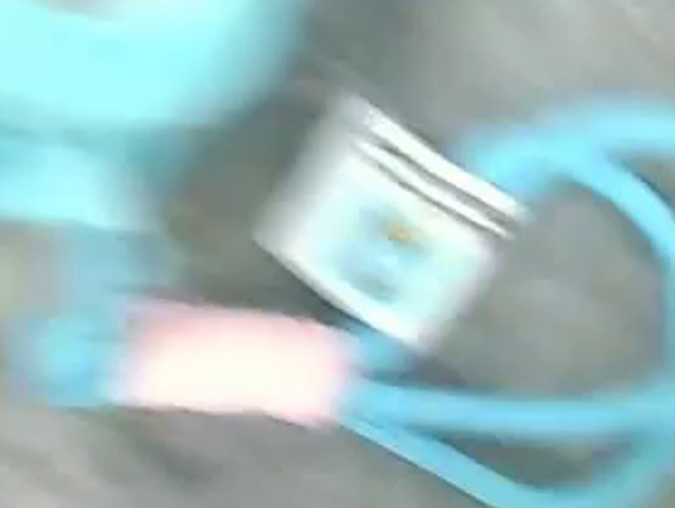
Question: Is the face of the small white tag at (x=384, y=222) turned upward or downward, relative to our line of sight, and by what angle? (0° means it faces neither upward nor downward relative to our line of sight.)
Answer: upward by 1°

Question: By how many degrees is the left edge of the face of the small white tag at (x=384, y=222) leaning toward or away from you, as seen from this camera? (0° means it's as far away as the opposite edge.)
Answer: toward me by 10°

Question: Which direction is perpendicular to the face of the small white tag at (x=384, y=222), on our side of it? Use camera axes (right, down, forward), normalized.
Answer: (0.12, 0.01, -0.99)

